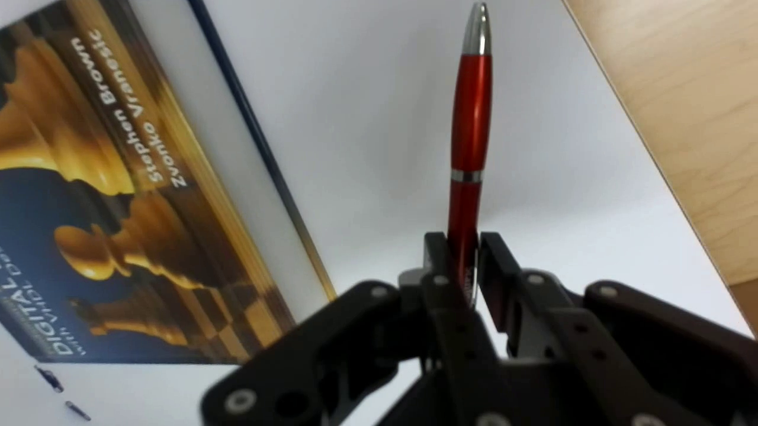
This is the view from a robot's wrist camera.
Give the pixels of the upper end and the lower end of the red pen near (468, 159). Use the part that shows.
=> (479, 3) and (459, 302)
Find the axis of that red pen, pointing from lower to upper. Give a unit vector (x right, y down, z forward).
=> x=-0.02, y=-0.91, z=-0.42
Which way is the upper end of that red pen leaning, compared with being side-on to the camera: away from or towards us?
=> Towards.
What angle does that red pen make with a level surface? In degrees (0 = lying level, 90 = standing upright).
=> 7°.
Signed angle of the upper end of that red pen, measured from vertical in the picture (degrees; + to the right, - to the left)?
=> 4
